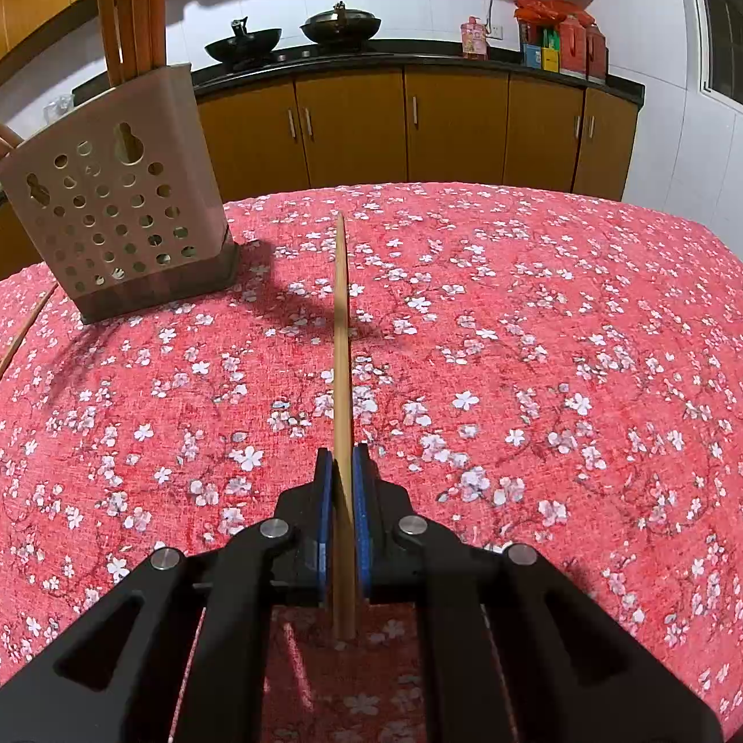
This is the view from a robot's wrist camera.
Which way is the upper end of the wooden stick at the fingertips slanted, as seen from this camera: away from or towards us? Away.
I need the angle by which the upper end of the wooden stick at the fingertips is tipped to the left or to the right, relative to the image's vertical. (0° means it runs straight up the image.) Left by 1°.
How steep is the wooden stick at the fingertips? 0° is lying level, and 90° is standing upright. 1°.
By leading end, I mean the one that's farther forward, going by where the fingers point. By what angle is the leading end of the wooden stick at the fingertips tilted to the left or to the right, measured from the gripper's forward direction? Left by 1°.
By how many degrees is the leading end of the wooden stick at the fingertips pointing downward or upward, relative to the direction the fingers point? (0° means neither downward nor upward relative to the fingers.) Up by 36°.
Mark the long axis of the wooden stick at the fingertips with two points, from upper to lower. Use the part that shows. column 340, row 213 and column 345, row 639
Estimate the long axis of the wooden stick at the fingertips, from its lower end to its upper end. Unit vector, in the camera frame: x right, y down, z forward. x=-0.06, y=-0.78, z=0.63
